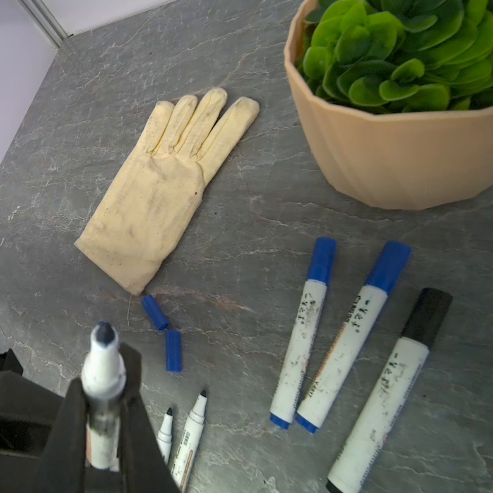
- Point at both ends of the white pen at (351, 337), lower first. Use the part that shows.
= (304, 427) and (399, 243)
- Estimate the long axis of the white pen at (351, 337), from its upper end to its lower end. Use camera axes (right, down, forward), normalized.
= x=-0.45, y=0.86, z=-0.24
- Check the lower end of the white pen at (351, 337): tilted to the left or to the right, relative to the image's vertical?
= to the left
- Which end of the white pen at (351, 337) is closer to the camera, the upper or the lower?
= the lower end
